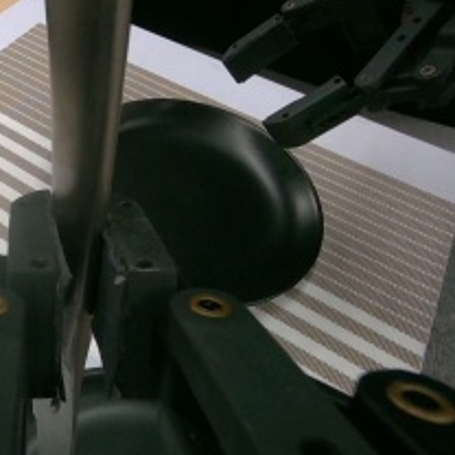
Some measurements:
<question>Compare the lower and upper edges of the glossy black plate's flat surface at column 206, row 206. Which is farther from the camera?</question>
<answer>The upper edge</answer>
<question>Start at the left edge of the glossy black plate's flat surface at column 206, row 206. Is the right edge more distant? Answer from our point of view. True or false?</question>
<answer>True</answer>
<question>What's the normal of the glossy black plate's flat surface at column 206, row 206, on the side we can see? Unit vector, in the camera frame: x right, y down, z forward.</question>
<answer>[0.30, -0.55, -0.78]</answer>
